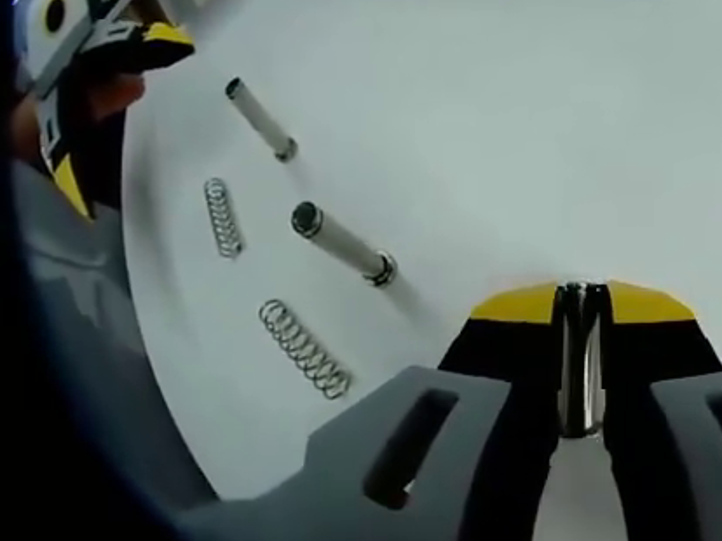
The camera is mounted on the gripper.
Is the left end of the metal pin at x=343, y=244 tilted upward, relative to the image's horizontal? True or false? True
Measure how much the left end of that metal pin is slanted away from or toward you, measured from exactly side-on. 55 degrees toward
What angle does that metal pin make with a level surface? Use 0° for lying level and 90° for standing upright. 90 degrees
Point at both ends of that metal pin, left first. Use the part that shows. x=295, y=209 and x=393, y=276
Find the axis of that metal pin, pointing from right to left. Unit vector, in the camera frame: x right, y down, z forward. x=-0.48, y=-0.25, z=-0.84
